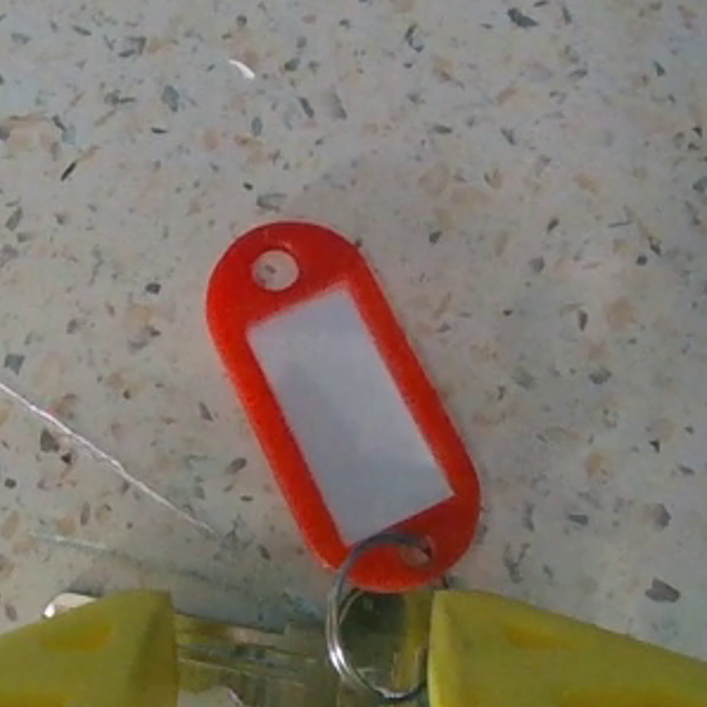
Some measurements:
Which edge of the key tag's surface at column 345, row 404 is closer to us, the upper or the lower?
Lower.
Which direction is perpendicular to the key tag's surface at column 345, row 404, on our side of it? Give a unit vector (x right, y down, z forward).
x=0.06, y=-0.27, z=-0.96
